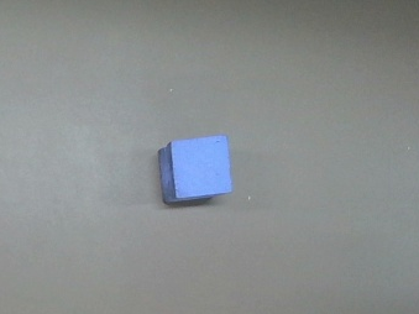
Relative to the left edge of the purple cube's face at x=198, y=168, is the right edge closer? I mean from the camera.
No

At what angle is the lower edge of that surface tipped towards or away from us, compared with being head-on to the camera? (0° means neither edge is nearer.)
6 degrees towards us

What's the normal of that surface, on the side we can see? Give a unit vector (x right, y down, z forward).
(0.26, -0.12, -0.96)

